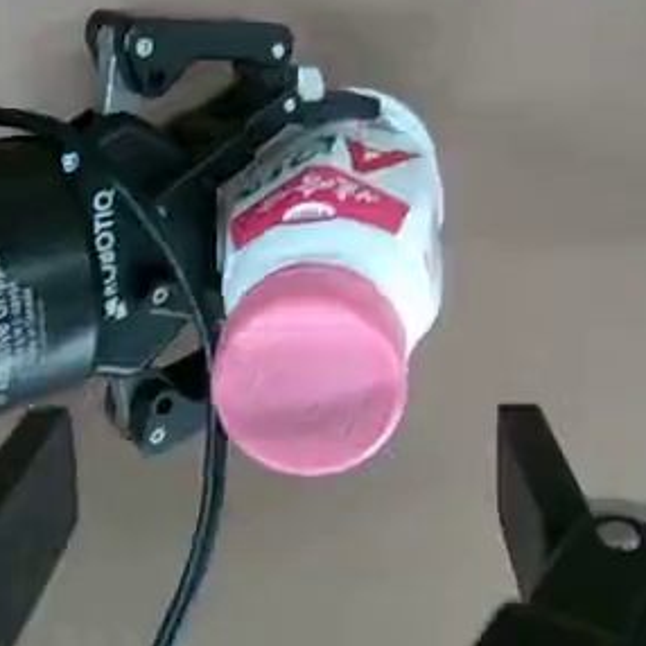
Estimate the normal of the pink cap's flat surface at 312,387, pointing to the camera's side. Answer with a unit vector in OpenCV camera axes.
x=-0.07, y=0.29, z=-0.95

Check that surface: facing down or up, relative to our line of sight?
down

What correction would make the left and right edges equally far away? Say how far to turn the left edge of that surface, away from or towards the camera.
turn it 5° towards the camera

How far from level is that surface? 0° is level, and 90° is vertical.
6°

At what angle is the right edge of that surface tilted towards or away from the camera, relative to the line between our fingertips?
3° towards

